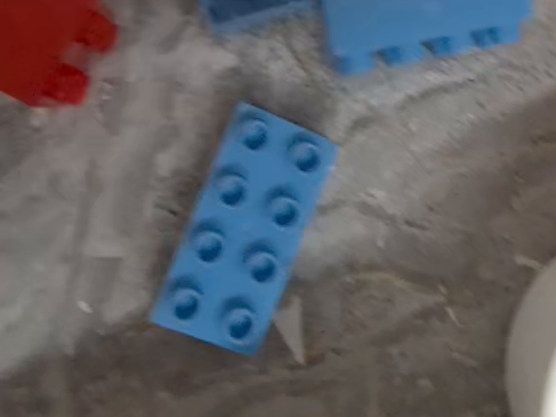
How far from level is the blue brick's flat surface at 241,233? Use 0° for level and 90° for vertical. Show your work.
Normal (right, down, forward): [0.06, 0.10, -0.99]
Up: [0.05, 0.11, -0.99]
Result: 1 degree
